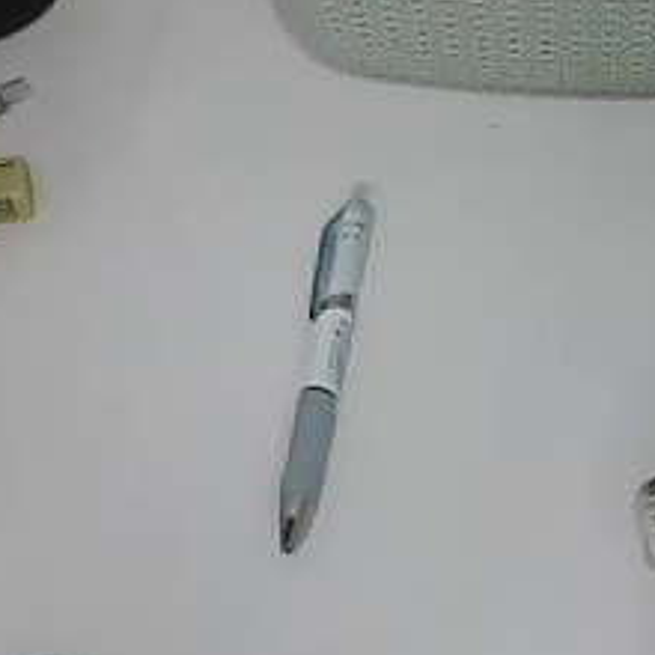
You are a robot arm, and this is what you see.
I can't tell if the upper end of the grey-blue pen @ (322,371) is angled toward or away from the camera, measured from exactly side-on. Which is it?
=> Away from the camera.
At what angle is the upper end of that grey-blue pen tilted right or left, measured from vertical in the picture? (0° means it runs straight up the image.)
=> Right by 10 degrees.
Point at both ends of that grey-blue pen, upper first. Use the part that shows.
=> (353,187) and (291,553)
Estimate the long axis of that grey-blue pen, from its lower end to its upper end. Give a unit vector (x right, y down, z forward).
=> (0.13, -0.73, 0.67)
